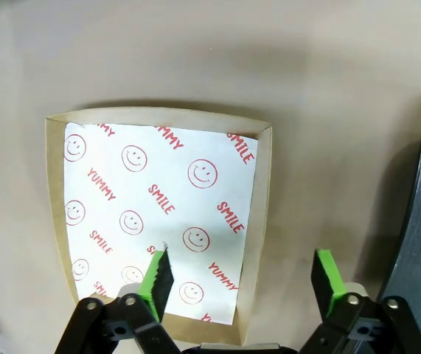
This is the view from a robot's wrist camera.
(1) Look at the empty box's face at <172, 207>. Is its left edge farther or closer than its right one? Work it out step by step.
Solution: Normal (right, down, forward): x=-0.14, y=0.24, z=-0.96
Result: farther
